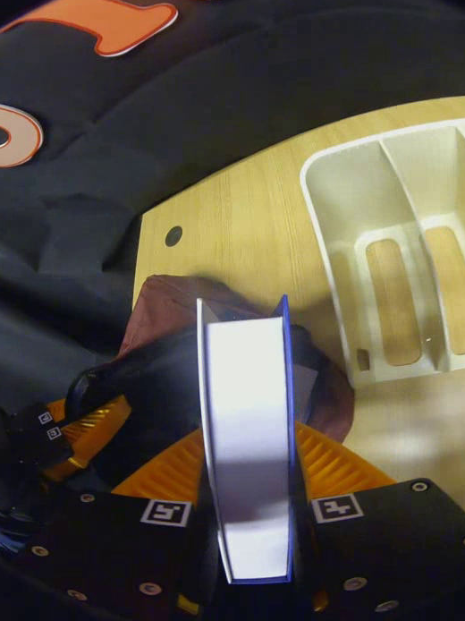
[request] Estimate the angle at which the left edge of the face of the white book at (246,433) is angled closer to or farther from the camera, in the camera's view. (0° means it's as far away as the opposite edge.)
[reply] Farther from the camera by 2°
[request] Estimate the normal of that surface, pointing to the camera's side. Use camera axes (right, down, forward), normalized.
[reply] x=-0.08, y=-0.23, z=-0.97
